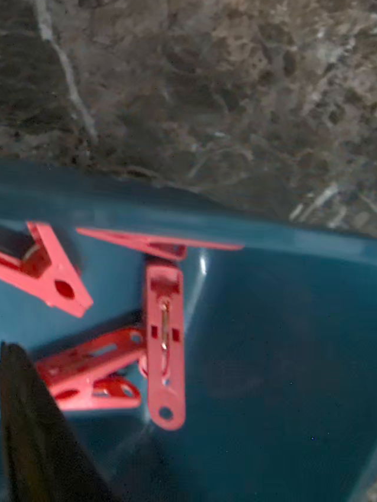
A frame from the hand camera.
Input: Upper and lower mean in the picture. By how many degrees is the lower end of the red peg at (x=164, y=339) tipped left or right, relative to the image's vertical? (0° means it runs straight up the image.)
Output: Right by 2 degrees.
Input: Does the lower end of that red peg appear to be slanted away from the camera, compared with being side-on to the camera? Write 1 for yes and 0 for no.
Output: 1
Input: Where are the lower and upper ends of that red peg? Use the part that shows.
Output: (x=167, y=429) and (x=162, y=260)
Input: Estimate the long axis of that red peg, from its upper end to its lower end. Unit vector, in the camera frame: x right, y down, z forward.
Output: [-0.03, 0.99, 0.12]
